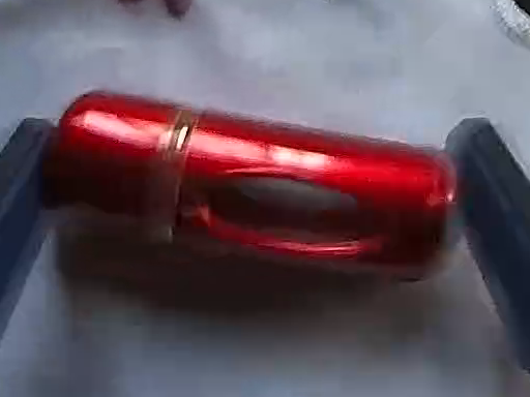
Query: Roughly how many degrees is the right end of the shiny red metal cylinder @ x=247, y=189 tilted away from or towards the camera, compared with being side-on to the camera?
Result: Towards by 3°.
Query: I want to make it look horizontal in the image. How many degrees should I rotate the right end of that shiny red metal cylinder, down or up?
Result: Turn it up by 13°.
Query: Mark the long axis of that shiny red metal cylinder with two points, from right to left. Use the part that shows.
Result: x=451, y=228 and x=47, y=135
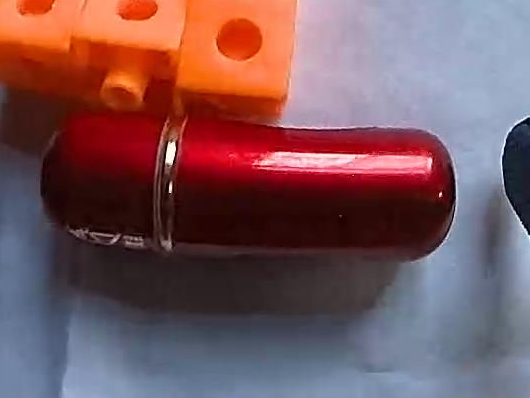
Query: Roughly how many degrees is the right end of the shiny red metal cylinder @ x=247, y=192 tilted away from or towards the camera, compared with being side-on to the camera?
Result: 0°.
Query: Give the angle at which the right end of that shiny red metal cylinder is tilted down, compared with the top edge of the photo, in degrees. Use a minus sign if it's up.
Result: 3
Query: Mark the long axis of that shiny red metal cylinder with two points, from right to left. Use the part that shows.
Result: x=454, y=193 and x=42, y=171
